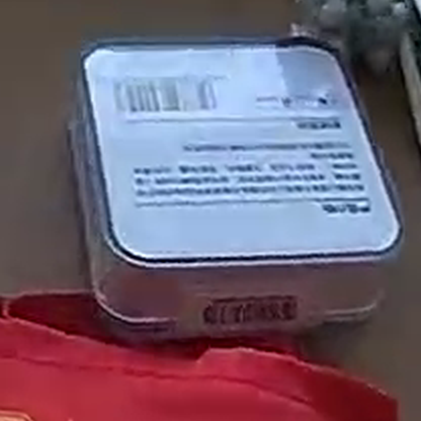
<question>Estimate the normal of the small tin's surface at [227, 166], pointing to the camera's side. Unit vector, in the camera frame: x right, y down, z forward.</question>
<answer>(0.13, -0.68, -0.72)</answer>
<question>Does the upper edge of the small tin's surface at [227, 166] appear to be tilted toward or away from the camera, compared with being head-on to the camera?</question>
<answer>away from the camera</answer>
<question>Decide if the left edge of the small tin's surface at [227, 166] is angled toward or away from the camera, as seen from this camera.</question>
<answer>toward the camera</answer>
